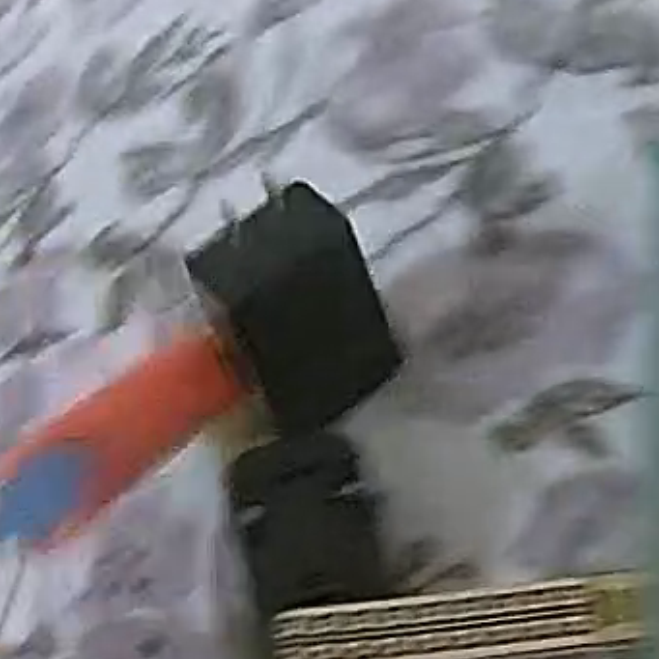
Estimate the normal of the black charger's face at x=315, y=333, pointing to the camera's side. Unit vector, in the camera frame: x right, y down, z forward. (0.35, 0.45, -0.82)
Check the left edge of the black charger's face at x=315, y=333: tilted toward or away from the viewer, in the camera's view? Toward the viewer
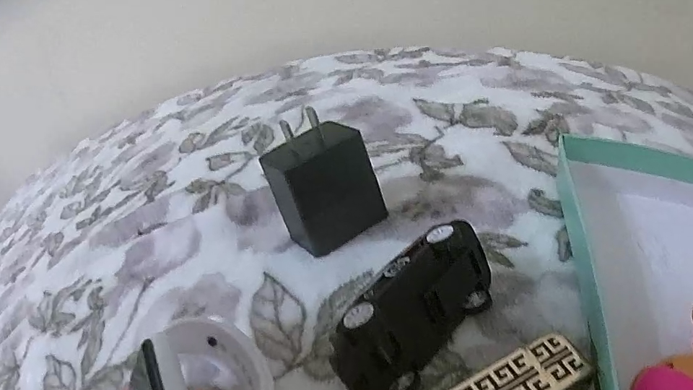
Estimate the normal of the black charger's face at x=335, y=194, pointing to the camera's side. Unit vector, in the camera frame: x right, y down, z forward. (0.49, 0.27, -0.83)
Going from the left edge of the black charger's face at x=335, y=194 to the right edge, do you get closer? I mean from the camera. No
